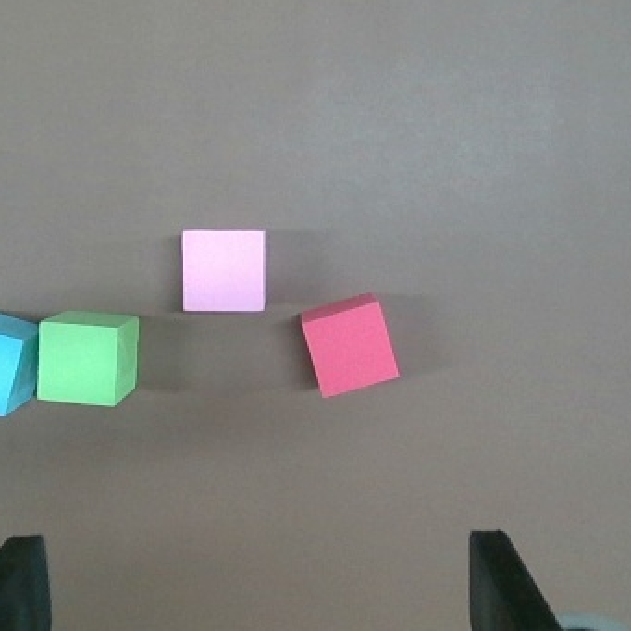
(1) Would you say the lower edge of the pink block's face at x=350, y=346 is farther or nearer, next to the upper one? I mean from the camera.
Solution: farther
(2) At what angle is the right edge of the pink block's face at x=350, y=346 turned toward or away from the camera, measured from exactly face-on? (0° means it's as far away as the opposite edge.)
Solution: 4° away
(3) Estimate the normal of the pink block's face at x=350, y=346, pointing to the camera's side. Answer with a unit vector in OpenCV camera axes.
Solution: (0.02, 0.12, -0.99)
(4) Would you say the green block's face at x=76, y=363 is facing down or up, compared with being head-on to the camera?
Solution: down
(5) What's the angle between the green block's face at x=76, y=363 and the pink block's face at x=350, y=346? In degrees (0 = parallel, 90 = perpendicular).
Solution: 1°
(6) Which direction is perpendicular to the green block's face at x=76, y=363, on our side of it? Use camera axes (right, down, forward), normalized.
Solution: (0.01, 0.11, -0.99)
